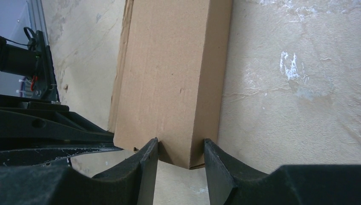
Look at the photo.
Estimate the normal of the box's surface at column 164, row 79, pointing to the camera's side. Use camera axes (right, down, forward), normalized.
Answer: [-0.56, -0.12, -0.82]
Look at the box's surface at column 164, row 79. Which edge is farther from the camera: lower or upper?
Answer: upper
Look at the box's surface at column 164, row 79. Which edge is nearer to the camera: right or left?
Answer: right
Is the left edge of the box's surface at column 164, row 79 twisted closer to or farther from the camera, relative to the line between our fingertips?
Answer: farther
